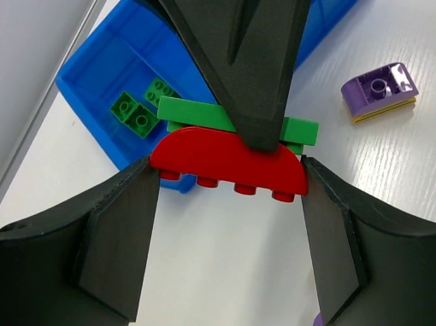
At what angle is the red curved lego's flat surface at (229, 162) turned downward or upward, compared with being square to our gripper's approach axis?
44 degrees up

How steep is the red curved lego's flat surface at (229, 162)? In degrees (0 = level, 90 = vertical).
30 degrees

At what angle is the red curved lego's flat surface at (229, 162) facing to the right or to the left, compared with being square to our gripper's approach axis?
4 degrees left

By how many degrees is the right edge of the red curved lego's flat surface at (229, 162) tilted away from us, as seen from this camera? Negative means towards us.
-5

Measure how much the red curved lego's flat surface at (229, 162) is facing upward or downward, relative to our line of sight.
13 degrees down

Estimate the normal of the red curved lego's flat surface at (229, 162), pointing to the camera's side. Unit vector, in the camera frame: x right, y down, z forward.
x=-0.12, y=0.22, z=-0.97

